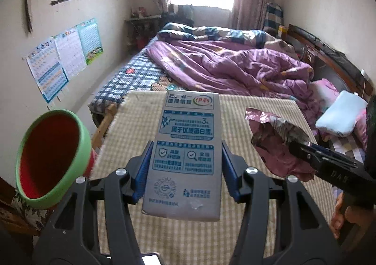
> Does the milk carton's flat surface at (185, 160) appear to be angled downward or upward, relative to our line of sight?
Up
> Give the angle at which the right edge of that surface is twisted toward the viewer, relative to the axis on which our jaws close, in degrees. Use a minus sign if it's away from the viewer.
2
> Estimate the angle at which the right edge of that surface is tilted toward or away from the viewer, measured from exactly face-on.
Toward by 3°
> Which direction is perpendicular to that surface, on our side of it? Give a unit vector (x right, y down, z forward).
x=-0.03, y=-0.41, z=-0.91
